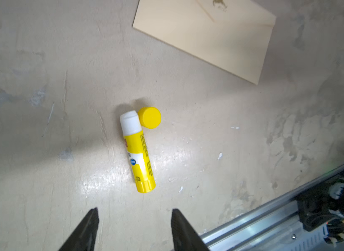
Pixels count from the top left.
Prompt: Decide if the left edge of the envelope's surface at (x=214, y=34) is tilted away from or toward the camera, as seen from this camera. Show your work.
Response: Normal (right, down, forward): x=0.46, y=0.08, z=-0.88
Result: toward

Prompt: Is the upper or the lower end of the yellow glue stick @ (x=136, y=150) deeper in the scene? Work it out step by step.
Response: Ends: upper (x=126, y=112); lower (x=148, y=192)
Axis, lower to upper (right, down, forward): x=-0.23, y=-0.95, z=-0.21
Result: lower

